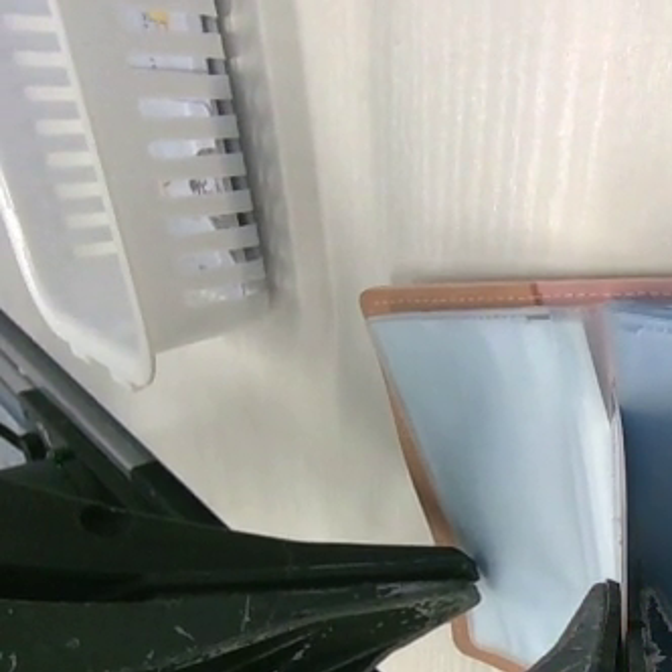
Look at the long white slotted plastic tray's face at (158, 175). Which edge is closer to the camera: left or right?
Left
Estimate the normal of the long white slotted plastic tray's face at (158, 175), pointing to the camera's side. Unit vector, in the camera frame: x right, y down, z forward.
x=0.68, y=0.15, z=-0.71
